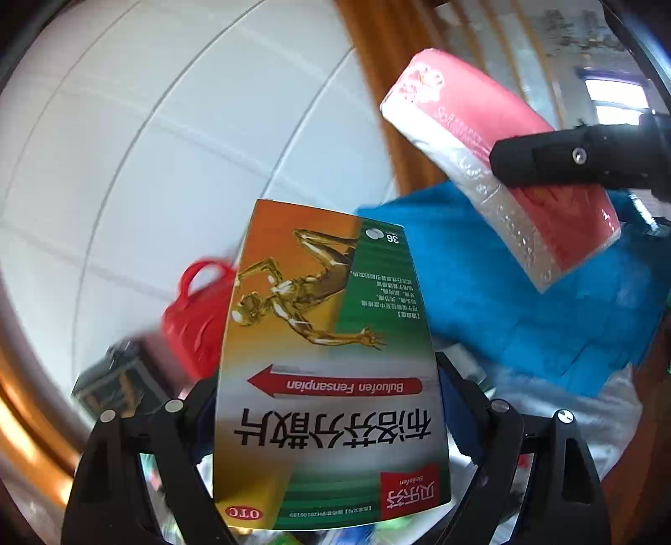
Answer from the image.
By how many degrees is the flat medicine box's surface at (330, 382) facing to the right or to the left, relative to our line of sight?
right by 13°
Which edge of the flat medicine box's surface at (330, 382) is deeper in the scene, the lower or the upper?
upper
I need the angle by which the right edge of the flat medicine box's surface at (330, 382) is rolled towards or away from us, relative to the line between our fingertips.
away by 12°
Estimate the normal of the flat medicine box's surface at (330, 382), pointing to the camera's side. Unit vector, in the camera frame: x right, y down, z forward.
[0.23, -0.60, -0.77]
